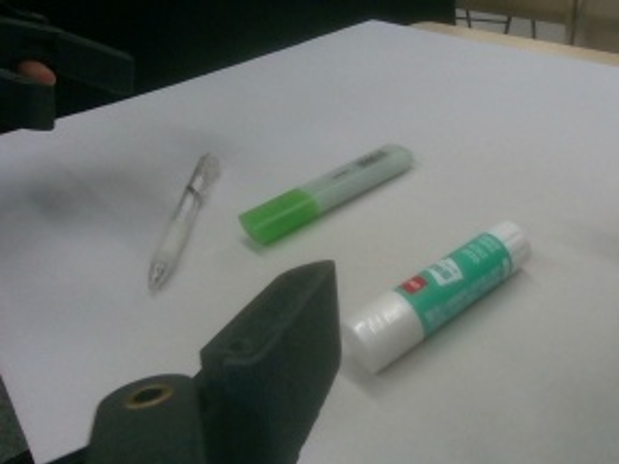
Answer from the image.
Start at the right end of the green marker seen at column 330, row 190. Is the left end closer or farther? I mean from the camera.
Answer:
Closer.
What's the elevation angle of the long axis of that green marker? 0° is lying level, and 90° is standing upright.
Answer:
0 deg.
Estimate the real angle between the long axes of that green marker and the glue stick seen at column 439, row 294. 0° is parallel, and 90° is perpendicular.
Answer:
3 deg.
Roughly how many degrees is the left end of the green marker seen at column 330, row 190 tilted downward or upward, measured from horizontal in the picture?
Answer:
Down by 27 deg.
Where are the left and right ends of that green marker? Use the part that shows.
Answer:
column 246, row 232 and column 409, row 150
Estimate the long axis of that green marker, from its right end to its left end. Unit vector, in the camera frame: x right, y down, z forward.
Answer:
[-0.83, 0.47, -0.31]
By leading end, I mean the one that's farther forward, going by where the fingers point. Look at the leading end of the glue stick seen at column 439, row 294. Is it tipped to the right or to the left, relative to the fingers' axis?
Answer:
Right.
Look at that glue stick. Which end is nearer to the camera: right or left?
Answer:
Left.
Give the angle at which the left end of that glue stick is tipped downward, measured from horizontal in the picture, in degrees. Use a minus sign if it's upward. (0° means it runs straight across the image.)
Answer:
35
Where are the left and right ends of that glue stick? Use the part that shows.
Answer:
column 350, row 355 and column 524, row 235
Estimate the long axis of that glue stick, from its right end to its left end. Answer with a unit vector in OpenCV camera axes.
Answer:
[-0.85, 0.46, -0.26]
